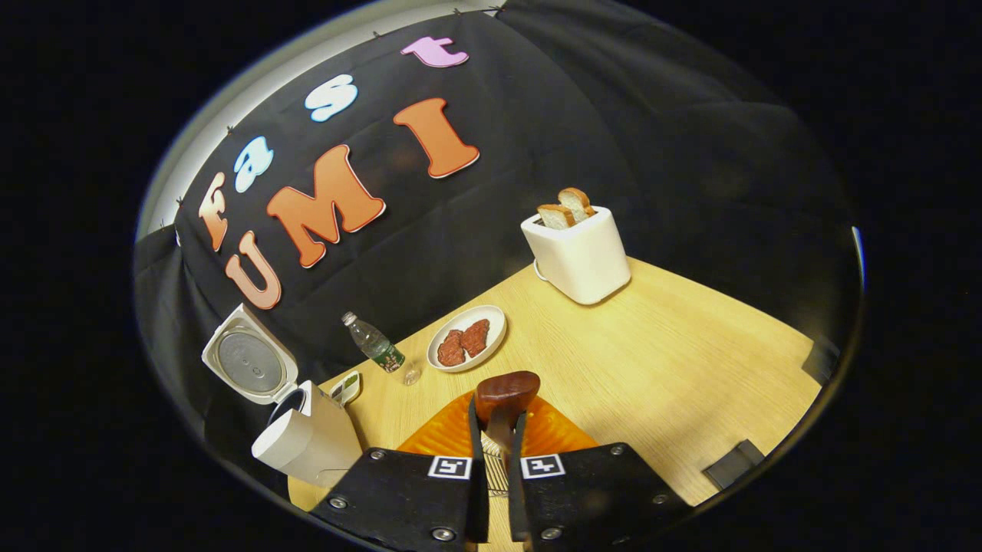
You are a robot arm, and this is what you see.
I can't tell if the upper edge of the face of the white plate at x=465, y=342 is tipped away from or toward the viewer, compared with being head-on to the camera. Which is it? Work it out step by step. Normal (right, down, forward): [-0.49, -0.76, -0.42]
Result: away from the viewer
